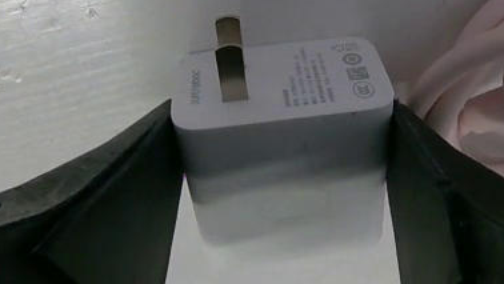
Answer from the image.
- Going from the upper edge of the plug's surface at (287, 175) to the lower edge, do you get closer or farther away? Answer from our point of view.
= farther away
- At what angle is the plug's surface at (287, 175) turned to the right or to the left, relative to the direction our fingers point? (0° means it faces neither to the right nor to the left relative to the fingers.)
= right by 8 degrees
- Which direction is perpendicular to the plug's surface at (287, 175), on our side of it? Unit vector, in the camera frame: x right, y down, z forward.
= x=0.04, y=0.69, z=-0.73
